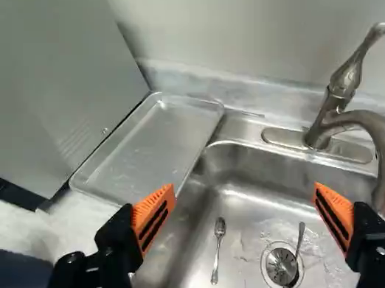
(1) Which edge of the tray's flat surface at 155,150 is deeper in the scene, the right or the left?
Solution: Left
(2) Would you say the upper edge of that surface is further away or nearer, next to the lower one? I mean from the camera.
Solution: Further away
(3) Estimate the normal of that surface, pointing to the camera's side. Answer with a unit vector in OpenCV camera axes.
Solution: (-0.23, -0.60, -0.77)
